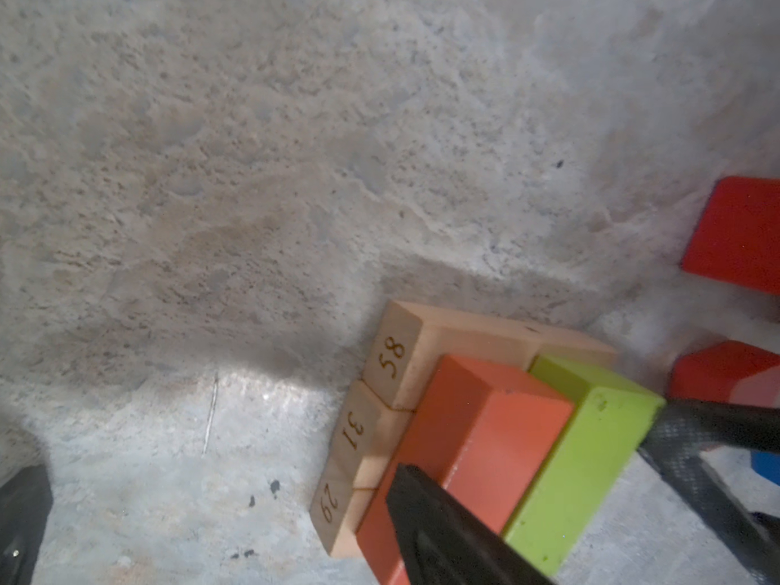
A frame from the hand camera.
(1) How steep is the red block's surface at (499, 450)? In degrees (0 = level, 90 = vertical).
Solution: 2 deg
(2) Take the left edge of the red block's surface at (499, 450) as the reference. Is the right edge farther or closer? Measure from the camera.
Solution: farther
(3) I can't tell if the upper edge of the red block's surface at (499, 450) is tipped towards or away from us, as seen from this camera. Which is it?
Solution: towards
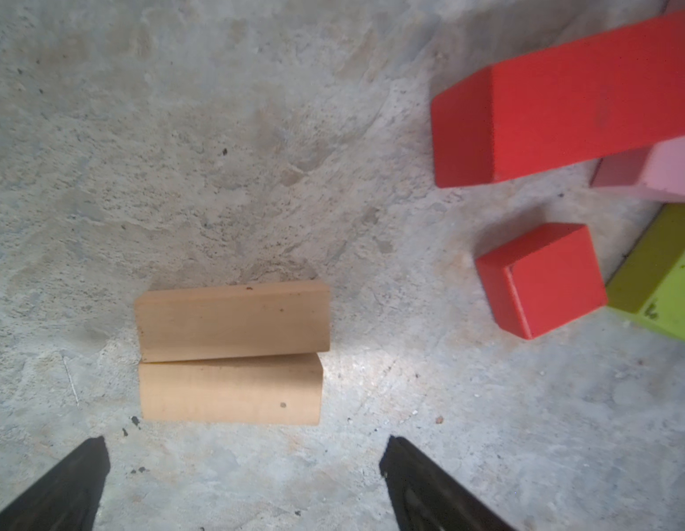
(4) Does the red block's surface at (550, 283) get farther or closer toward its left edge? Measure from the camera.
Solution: closer
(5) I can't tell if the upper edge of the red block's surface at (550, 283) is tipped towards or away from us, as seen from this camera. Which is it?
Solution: towards
